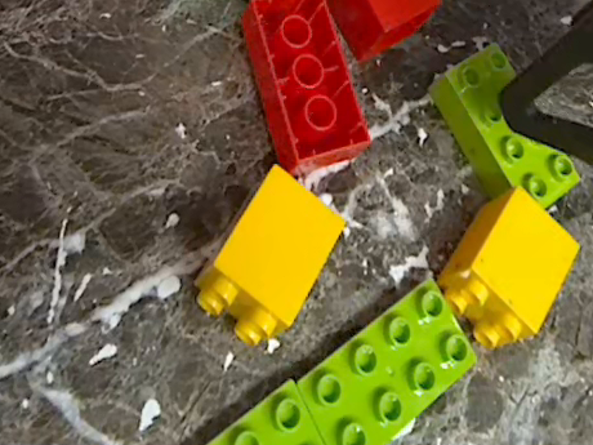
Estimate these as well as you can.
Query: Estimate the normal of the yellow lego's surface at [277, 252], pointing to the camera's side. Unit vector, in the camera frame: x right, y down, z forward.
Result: x=0.30, y=-0.23, z=-0.93
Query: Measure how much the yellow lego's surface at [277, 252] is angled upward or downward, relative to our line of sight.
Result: up by 12°
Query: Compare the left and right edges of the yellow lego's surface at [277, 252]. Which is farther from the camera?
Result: right
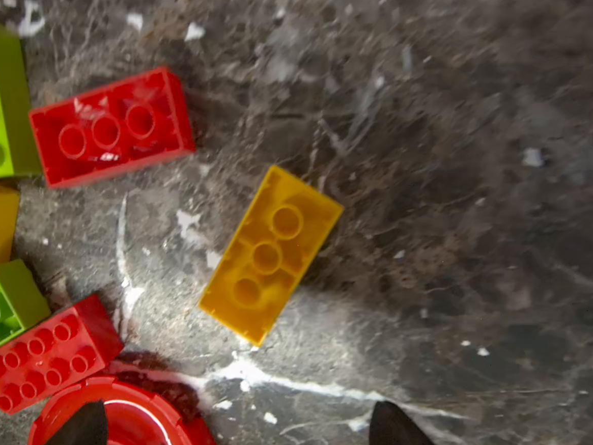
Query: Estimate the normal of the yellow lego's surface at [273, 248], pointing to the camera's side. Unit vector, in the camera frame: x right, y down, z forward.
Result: x=-0.06, y=0.15, z=-0.99
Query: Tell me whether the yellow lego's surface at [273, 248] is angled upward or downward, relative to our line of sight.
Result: down
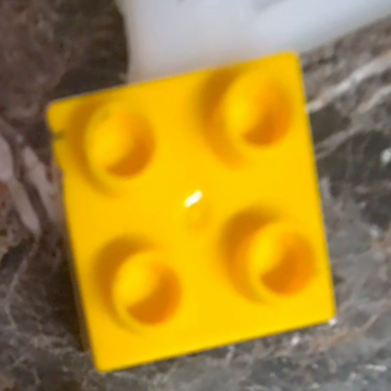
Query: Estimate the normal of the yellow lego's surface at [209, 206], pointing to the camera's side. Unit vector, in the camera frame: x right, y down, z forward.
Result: x=0.24, y=-0.21, z=-0.95
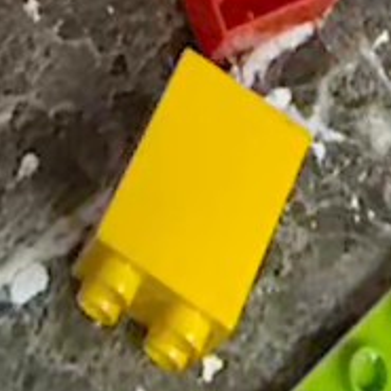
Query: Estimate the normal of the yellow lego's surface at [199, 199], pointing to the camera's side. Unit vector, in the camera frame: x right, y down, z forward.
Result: x=0.23, y=-0.22, z=-0.95
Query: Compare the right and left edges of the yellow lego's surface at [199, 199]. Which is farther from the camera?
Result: right
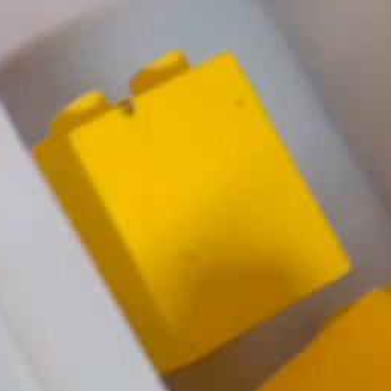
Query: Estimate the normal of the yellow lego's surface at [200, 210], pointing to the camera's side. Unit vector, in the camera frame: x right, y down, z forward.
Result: x=0.44, y=-0.32, z=-0.84
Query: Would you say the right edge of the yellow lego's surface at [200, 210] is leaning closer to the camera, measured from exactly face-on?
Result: no
